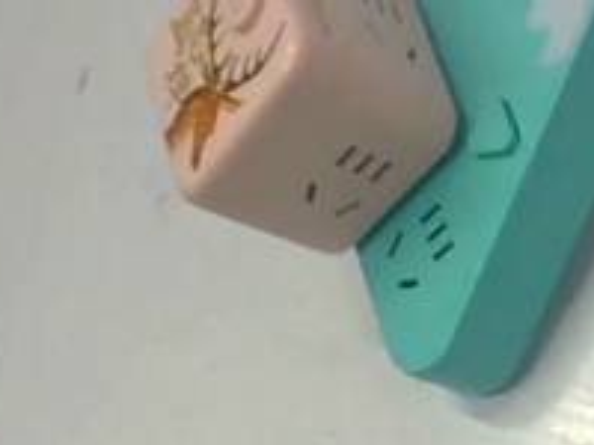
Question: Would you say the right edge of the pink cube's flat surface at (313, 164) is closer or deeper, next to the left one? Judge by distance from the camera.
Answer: Deeper.

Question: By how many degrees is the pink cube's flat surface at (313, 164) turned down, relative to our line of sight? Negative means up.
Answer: 45

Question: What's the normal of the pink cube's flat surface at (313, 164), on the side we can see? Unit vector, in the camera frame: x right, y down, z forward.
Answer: x=0.24, y=0.71, z=-0.66

